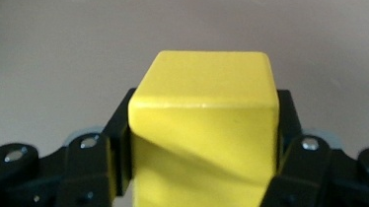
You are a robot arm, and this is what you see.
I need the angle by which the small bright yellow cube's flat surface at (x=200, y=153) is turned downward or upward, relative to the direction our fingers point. 1 deg downward.
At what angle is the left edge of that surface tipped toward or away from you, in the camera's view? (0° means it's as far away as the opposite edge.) 4 deg away from me.
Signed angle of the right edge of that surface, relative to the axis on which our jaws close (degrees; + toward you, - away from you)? -1
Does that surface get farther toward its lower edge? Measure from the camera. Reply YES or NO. YES
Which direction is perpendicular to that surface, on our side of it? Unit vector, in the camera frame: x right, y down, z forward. x=-0.10, y=0.45, z=-0.89
